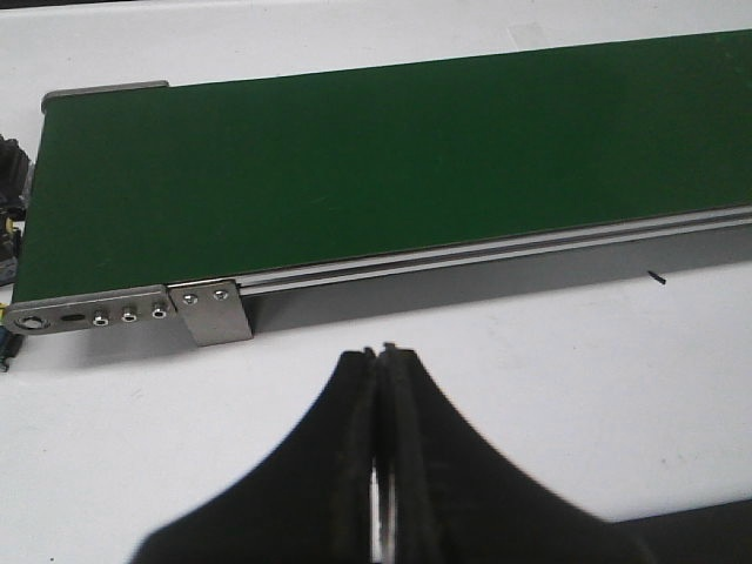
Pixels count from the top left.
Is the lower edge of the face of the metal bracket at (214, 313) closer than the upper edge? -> No
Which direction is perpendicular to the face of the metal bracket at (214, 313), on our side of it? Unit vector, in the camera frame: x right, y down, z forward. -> [0.18, 0.85, -0.49]
